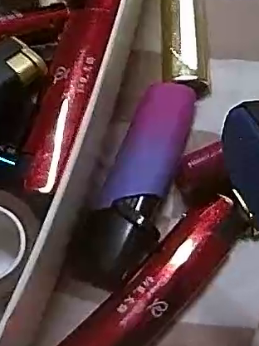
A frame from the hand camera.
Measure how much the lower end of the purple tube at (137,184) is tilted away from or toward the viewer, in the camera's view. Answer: 23 degrees toward
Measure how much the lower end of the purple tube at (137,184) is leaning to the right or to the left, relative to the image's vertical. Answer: 22 degrees left
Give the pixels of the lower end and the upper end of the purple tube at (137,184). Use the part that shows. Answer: (94,284) and (174,81)
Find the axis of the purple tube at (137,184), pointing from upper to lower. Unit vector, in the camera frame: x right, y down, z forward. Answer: [-0.33, 0.86, -0.38]
